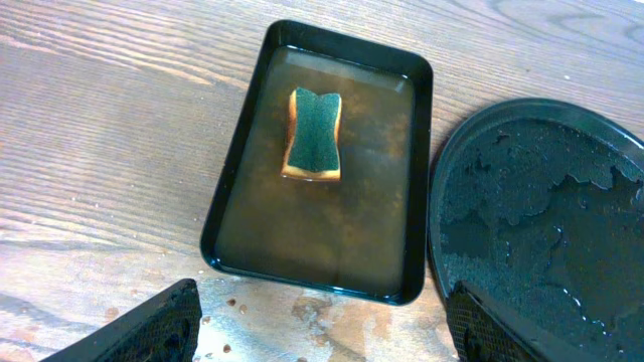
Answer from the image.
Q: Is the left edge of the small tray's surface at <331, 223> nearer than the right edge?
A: yes
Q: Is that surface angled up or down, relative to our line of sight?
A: up
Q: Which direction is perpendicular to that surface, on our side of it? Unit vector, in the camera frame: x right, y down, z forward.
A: (0.17, -0.35, -0.92)
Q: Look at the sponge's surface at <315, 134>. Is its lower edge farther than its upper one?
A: no
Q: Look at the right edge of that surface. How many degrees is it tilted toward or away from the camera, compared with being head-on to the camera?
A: 7 degrees away from the camera
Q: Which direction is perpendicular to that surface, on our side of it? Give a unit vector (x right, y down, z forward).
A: (0.12, -0.34, -0.93)
